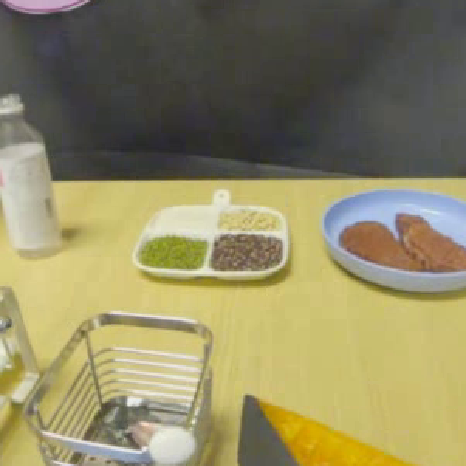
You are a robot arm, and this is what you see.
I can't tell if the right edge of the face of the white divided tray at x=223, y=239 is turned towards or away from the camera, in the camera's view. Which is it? towards
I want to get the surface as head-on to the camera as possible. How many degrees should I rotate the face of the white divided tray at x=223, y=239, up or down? turn it down by 57°
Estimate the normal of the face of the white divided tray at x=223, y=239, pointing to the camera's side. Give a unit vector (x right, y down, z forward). (-0.09, -0.84, -0.53)
